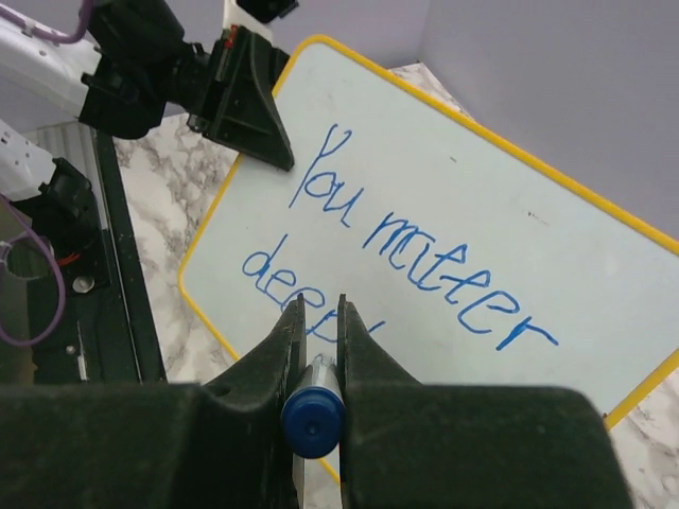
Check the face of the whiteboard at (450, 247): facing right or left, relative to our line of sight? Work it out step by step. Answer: Normal (right, down, forward): (-0.48, -0.03, -0.87)
Result: left
